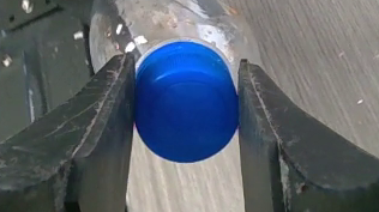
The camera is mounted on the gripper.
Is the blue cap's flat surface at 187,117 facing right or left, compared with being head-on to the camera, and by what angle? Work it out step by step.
Normal (right, down, forward): [0.04, 0.44, -0.90]
Result: 3° right.
